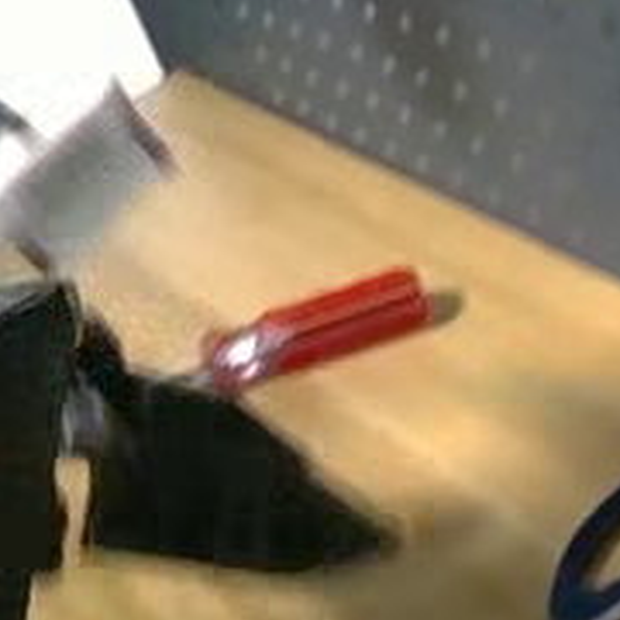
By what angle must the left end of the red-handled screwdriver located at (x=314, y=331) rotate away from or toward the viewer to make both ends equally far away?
turn it toward the viewer by 5°

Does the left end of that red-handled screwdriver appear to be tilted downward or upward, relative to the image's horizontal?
down

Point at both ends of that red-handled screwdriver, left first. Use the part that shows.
(x=196, y=374) and (x=429, y=288)

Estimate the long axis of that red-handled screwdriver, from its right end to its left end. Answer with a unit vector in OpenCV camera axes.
[-0.94, 0.34, 0.08]

